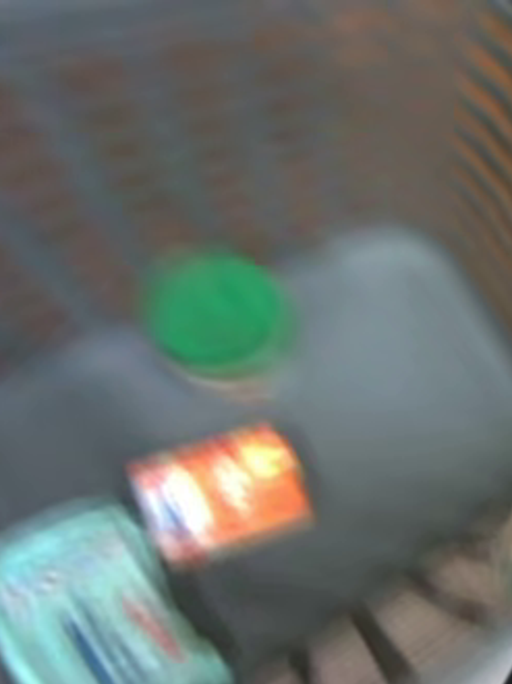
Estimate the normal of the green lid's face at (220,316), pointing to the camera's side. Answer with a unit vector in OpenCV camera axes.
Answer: x=-0.11, y=-0.35, z=-0.93
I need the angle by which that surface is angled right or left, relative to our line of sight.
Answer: 9° left.
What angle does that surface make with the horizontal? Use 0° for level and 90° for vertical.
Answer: 4°.
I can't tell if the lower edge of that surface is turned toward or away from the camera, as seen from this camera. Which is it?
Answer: Toward.
